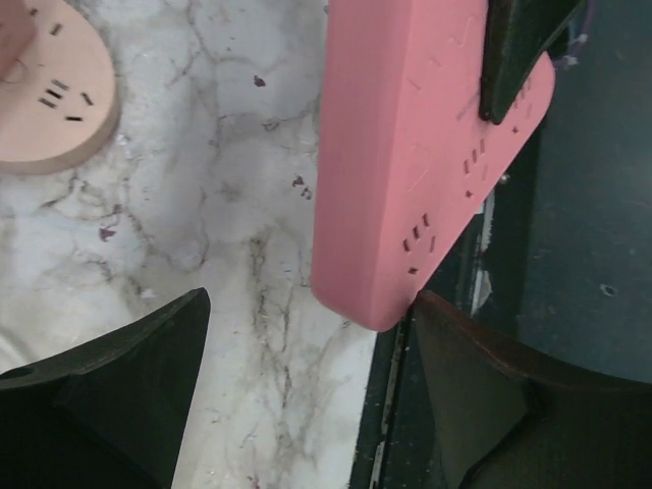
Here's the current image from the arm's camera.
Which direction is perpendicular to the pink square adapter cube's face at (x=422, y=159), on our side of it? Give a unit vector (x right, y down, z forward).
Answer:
x=0.70, y=0.32, z=-0.64
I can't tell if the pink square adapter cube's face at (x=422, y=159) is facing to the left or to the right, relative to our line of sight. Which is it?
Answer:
Right
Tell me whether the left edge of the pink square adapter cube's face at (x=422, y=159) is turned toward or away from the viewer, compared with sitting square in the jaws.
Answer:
Toward
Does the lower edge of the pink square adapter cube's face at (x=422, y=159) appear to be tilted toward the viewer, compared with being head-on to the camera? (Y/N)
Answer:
N
